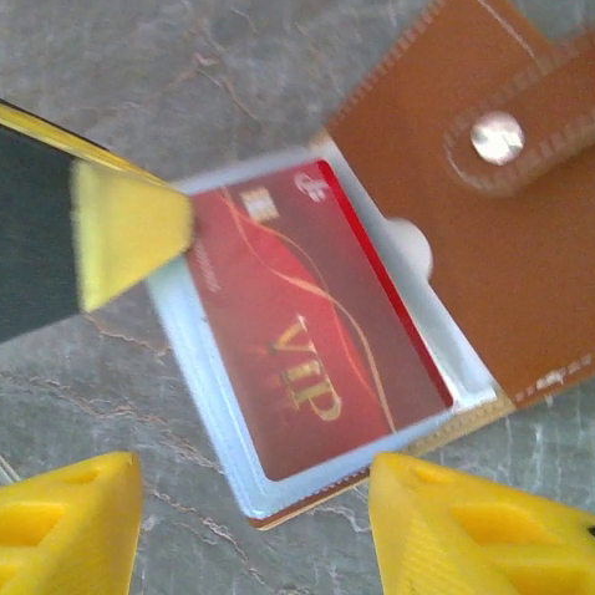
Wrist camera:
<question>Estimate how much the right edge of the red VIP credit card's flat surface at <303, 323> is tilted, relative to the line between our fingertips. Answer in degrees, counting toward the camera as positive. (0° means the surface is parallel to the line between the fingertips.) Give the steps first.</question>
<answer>Normal (right, down, forward): [0.15, -0.35, -0.92]
Line between the fingertips: [1.00, 0.00, 0.09]
Result: -4</answer>
